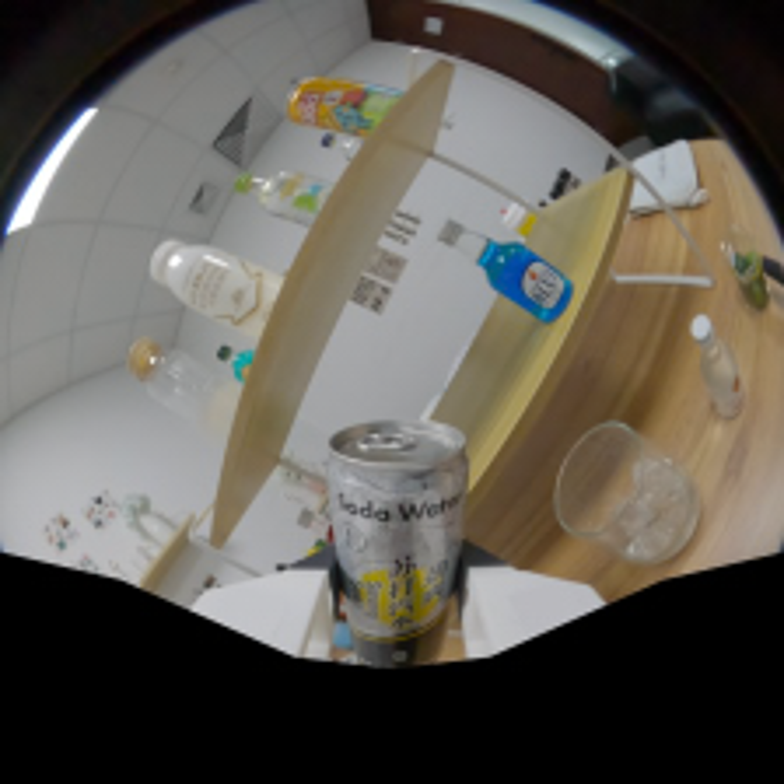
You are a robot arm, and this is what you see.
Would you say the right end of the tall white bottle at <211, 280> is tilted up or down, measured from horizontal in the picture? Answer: Down.
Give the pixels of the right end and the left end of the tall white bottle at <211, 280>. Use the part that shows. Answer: <272, 309> and <153, 254>
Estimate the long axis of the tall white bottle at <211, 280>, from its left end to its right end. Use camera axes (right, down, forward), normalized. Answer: x=0.89, y=0.45, z=0.05
